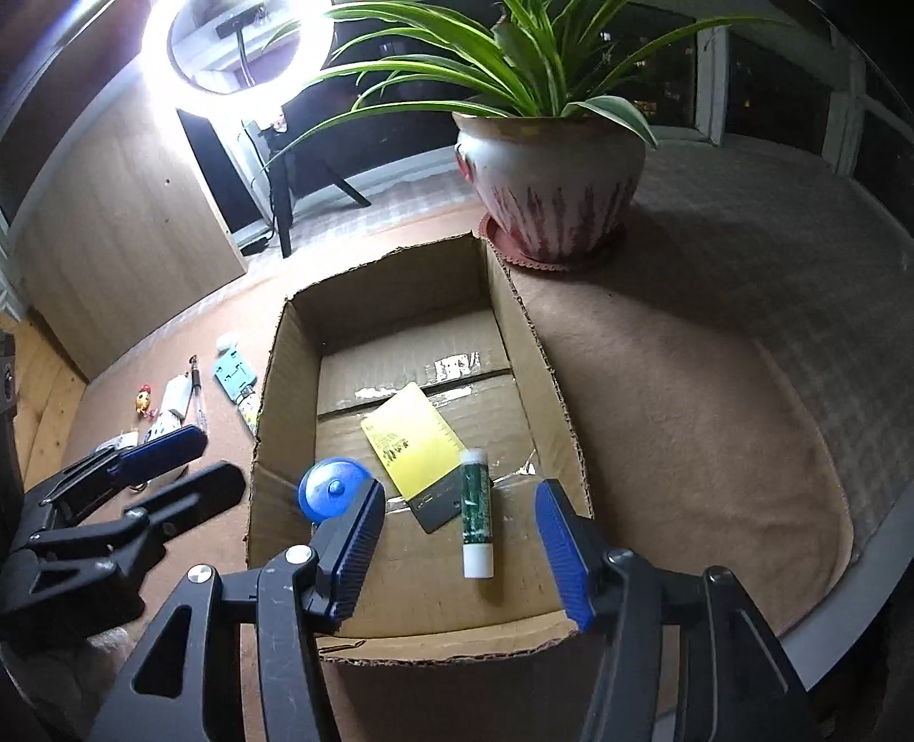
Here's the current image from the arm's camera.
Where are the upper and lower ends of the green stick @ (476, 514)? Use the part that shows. (473, 449) and (478, 579)
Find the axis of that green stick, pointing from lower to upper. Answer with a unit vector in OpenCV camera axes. x=-0.02, y=-0.84, z=0.54
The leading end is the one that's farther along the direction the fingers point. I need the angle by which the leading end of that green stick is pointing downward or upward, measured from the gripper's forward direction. 46 deg upward
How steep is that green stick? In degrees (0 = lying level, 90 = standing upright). 3 deg
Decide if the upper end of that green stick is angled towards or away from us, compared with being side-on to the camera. away from us
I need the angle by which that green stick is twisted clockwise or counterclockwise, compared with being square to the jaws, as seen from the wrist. 2 deg counterclockwise
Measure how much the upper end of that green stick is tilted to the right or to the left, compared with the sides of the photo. 2 deg to the left
